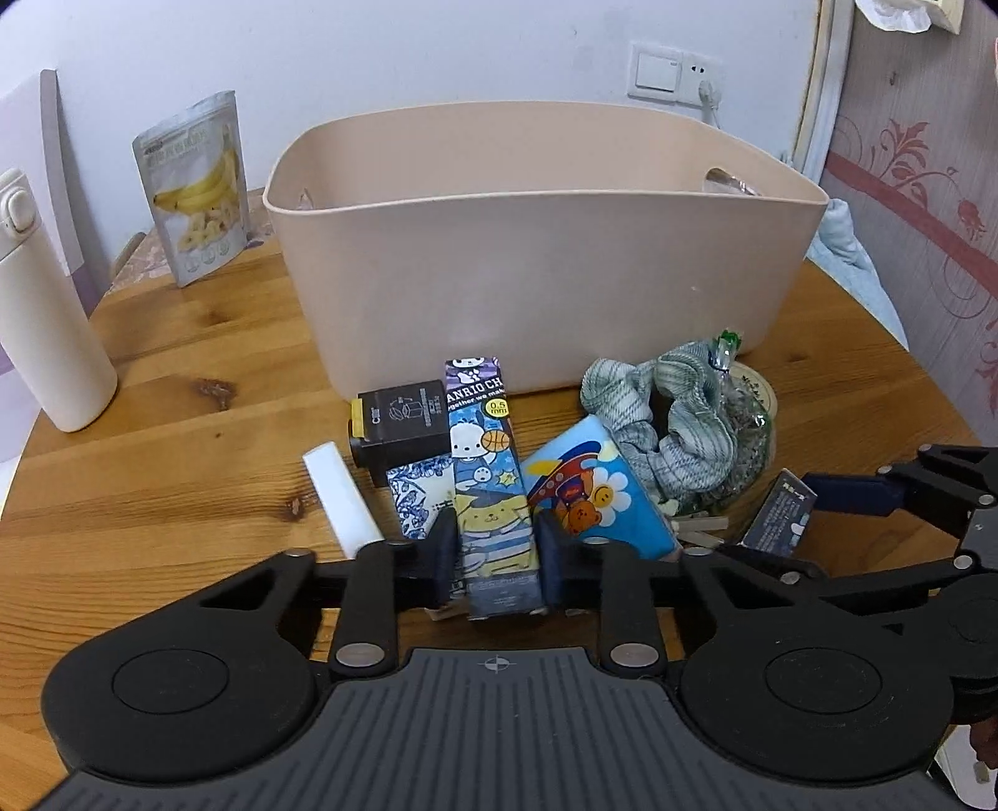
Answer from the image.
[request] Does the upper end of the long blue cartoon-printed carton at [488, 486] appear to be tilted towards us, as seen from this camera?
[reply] No.
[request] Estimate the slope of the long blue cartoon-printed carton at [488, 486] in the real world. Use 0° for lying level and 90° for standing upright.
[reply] 8 deg.
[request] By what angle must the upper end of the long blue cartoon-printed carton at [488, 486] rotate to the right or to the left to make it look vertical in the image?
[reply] Turn it 8 deg right.
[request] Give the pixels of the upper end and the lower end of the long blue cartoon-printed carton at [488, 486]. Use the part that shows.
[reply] [471, 357] and [506, 615]
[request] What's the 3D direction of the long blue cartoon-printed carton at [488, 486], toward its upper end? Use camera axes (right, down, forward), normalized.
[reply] (-0.12, -0.63, 0.77)
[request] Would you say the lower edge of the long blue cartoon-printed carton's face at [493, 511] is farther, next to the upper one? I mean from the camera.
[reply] No.
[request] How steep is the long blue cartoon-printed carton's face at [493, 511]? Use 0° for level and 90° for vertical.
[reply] 7 deg.
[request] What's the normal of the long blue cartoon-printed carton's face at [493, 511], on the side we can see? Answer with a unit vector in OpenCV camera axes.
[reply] (-0.06, -0.76, -0.65)
